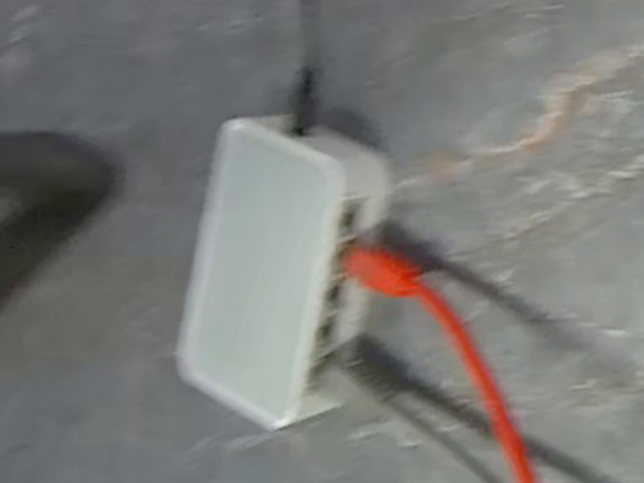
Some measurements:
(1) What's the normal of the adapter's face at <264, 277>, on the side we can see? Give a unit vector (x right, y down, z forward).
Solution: x=-0.79, y=0.12, z=-0.60
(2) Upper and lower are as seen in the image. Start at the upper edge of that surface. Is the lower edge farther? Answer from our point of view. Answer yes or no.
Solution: yes
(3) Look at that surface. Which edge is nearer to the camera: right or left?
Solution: the right edge
